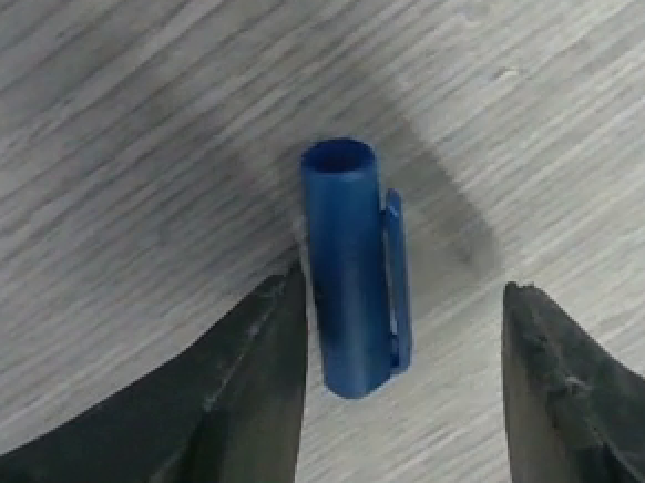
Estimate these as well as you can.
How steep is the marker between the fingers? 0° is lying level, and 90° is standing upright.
1 degree
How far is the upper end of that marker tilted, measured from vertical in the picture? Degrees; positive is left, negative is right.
8
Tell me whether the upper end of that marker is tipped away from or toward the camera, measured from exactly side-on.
Toward
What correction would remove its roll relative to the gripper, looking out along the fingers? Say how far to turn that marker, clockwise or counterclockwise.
Turn it clockwise by 5 degrees
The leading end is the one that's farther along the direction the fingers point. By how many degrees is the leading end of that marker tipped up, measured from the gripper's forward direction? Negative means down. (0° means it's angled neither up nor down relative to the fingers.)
73
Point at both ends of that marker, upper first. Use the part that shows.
340,138 and 377,395
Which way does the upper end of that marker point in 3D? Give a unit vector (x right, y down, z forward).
[-0.14, -0.80, -0.58]
